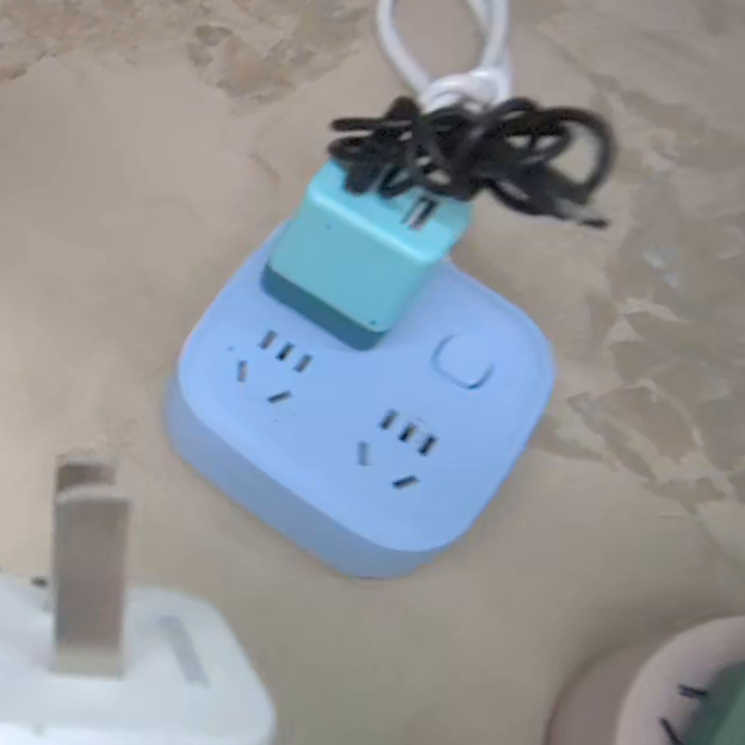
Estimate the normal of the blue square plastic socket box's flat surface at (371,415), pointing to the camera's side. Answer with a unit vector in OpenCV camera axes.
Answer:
[0.38, -0.48, -0.79]
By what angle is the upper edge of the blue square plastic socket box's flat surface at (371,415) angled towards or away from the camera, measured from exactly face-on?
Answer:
28° away from the camera
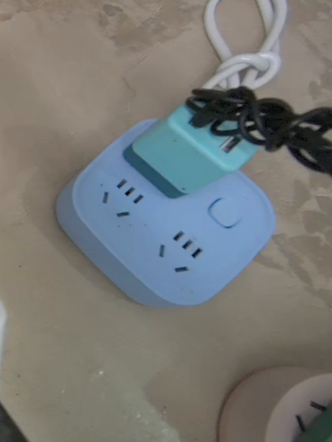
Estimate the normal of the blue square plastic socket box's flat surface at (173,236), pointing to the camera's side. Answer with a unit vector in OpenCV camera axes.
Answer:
[0.55, -0.26, -0.79]
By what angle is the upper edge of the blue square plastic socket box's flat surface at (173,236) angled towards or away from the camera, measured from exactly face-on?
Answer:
16° away from the camera
